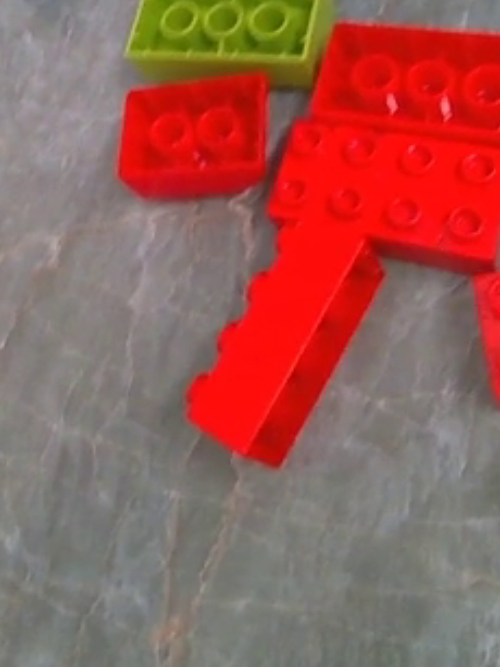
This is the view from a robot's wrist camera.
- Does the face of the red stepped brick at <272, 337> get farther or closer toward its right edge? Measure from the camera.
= closer
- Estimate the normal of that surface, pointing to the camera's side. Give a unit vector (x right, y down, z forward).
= [-0.29, -0.22, -0.93]
